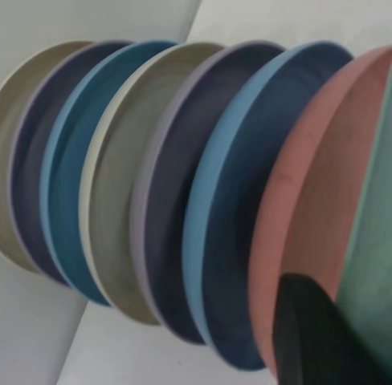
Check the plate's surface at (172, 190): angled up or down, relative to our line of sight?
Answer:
down
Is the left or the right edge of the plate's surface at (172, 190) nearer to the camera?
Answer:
left
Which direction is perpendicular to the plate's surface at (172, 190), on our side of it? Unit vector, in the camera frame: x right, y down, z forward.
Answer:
(0.75, 0.25, -0.61)
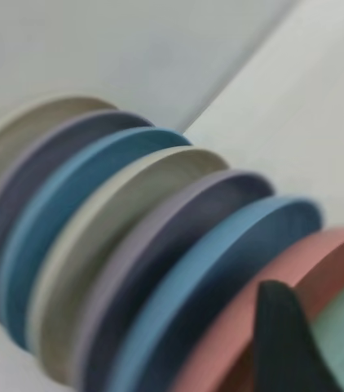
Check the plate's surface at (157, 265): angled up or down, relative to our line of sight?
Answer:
down
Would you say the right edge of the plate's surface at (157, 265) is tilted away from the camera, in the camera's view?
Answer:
yes
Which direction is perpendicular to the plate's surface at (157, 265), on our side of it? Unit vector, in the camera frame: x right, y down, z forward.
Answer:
(0.64, 0.45, -0.62)
